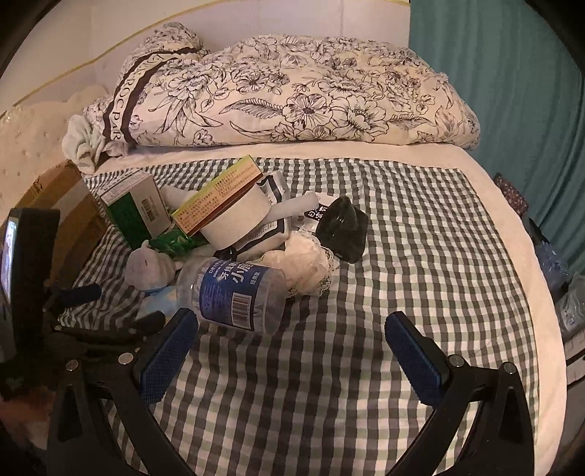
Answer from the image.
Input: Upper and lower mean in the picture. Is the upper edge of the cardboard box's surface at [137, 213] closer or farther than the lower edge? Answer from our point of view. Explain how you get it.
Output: Normal (right, down, forward): x=0.83, y=0.38, z=-0.41
Result: closer
